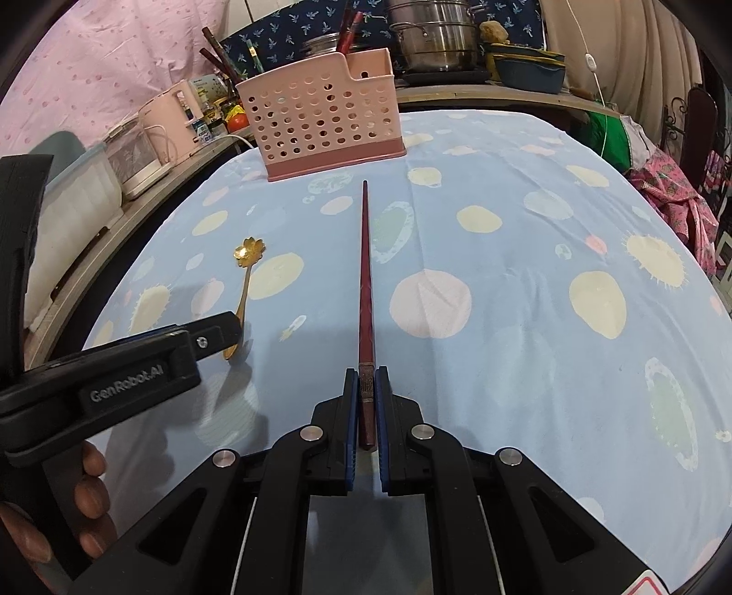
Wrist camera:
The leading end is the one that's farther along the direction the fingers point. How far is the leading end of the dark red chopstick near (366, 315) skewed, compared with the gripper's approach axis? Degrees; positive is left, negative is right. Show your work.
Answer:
Ends: upper (364, 180); lower (368, 450)
Axis, lower to upper (right, down, forward): x=-0.01, y=-0.71, z=0.70
Fingers: x=0.00, y=-0.22, z=0.98
Result: 1
